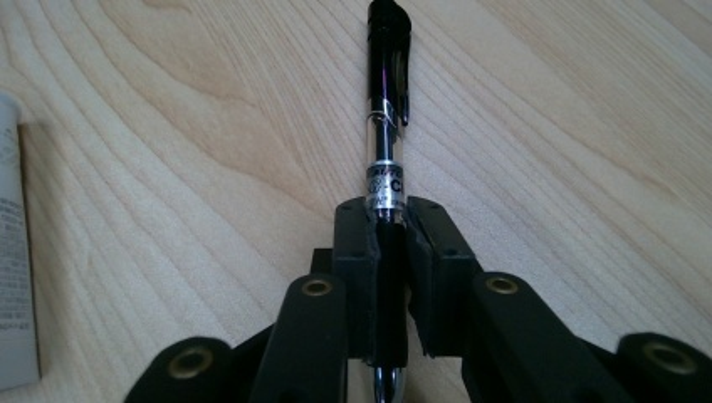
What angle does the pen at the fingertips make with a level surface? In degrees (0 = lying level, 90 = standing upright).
0 deg
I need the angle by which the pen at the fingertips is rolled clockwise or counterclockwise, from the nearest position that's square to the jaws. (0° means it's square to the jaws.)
1 deg counterclockwise
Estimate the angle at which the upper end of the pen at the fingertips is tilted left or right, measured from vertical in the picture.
2 deg left
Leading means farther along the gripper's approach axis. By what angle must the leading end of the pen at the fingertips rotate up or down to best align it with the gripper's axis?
turn it 53 deg down
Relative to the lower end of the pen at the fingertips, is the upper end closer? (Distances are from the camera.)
no
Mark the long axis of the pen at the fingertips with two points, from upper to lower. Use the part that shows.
(381,0) and (395,402)
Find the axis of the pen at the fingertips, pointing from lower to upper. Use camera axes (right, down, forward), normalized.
[0.00, -0.95, 0.33]
